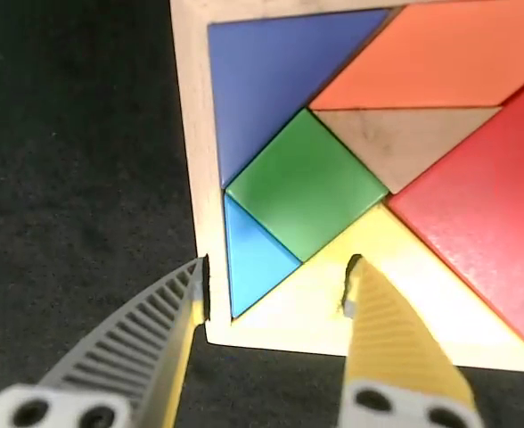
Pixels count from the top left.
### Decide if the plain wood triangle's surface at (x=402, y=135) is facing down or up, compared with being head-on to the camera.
down

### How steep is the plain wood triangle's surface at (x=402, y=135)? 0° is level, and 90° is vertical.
0°

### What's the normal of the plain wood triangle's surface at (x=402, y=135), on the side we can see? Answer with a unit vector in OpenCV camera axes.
(-0.13, 0.39, -0.91)

